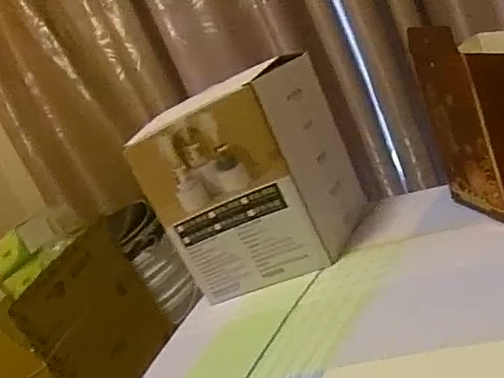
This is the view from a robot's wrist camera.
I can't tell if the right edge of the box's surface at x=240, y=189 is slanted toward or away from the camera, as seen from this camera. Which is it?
toward
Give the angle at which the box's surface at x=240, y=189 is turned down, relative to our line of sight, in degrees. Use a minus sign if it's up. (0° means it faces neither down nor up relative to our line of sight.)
24
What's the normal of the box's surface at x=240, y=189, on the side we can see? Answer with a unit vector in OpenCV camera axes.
x=-0.35, y=0.37, z=-0.86
